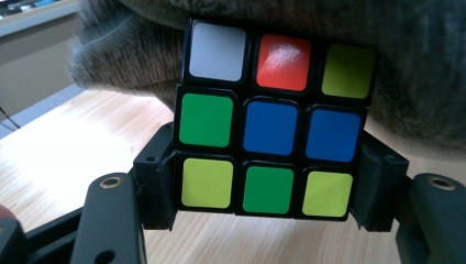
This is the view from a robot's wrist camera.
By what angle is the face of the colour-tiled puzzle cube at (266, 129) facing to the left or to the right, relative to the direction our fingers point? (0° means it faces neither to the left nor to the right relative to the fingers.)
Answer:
0°.
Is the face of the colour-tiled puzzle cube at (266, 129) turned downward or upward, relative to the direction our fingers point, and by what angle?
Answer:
7° upward.
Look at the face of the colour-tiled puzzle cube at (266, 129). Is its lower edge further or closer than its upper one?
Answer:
Further.
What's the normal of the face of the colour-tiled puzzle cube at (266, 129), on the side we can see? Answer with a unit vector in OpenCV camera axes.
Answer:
[0.01, 0.18, -0.98]
